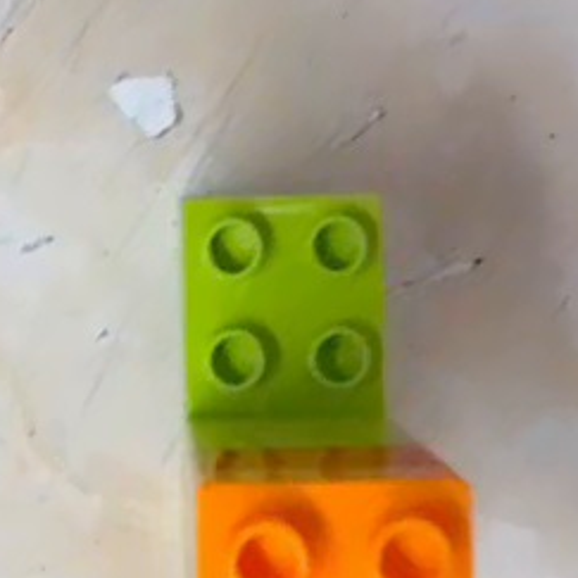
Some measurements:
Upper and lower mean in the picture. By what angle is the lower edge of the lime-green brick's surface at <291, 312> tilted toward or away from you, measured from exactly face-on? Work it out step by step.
Normal (right, down, forward): (0.07, 0.03, -1.00)
Result: Away from me by 3°

